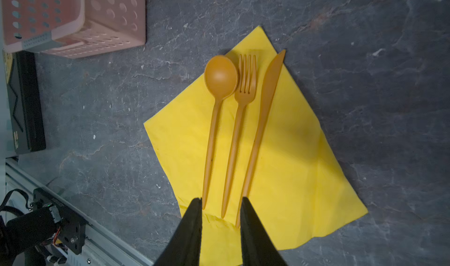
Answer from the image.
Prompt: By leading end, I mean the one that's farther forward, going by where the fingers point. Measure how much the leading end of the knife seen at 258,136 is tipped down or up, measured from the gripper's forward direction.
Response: up by 70°

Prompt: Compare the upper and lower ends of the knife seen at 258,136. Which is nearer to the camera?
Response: upper

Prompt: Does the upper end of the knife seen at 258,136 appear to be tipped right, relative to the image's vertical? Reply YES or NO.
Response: YES

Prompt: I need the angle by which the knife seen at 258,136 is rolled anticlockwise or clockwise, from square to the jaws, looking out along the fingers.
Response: clockwise by 13°

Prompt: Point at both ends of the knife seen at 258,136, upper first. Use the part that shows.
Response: 278,48 and 236,227

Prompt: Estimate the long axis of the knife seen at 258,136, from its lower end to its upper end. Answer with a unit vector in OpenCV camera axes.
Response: [0.22, -0.96, -0.18]

